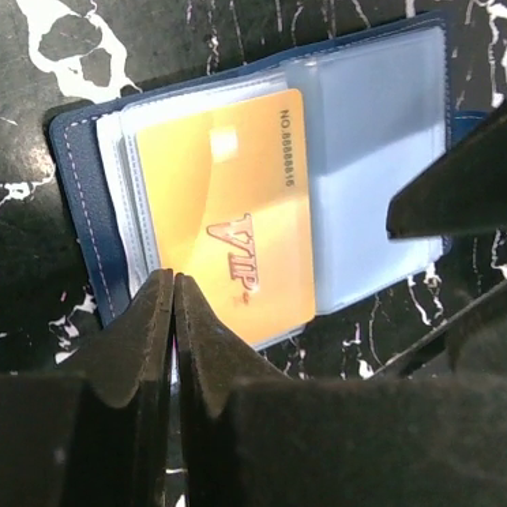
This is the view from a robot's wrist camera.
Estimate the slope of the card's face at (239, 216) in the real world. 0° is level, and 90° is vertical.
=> 4 degrees
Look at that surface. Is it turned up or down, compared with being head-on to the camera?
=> Down
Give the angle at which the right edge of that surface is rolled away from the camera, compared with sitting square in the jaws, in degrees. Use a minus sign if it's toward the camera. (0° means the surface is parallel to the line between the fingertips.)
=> 24
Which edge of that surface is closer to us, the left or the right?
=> The left edge
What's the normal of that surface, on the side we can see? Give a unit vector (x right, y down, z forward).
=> x=0.53, y=0.36, z=-0.77
